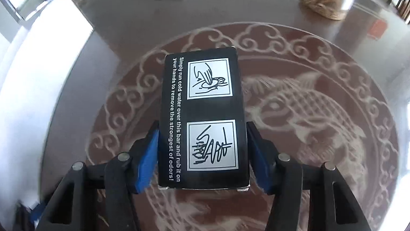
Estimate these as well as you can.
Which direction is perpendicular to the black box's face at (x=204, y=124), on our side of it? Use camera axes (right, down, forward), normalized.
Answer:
(-0.16, -0.28, -0.95)
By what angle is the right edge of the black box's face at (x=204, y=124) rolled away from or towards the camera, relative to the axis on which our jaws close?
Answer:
towards by 10°
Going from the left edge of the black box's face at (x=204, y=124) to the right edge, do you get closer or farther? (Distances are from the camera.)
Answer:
closer
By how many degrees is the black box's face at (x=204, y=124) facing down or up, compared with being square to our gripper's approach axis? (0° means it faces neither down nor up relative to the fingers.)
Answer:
up by 42°
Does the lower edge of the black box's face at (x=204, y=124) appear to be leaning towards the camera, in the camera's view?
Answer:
yes
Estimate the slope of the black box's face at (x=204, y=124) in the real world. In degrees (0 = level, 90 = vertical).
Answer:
0°
